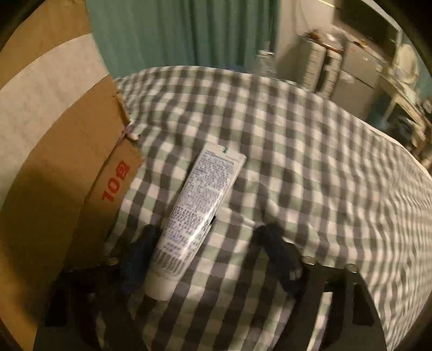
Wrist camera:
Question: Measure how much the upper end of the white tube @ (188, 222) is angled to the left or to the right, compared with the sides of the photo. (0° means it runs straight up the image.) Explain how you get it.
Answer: Ends: upper (225, 145); lower (152, 298)
Result: 26 degrees right.

